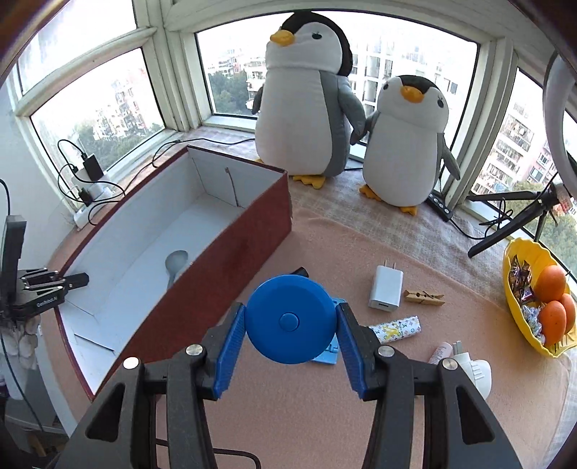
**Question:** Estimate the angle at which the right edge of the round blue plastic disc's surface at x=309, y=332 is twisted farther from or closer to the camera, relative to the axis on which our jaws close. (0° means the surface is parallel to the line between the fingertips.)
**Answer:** closer by 5 deg

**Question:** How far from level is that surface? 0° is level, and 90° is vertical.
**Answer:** 27 deg

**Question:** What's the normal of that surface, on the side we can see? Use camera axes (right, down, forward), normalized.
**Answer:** [-0.08, -0.19, -0.98]

